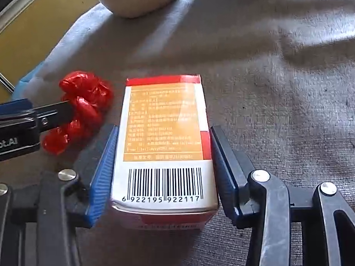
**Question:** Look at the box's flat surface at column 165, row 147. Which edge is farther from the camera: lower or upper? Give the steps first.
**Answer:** Normal (right, down, forward): x=-0.02, y=-0.56, z=-0.83
Result: The upper edge.

